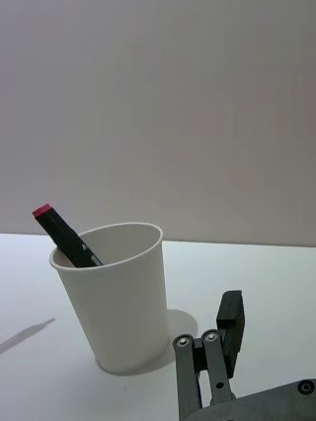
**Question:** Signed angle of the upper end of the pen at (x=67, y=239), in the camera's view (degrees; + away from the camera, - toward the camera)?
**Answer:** -8

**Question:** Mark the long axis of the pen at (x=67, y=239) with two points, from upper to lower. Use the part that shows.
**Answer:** (x=39, y=207) and (x=93, y=270)

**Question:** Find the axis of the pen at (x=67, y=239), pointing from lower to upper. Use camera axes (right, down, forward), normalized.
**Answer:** [-0.56, -0.81, -0.19]

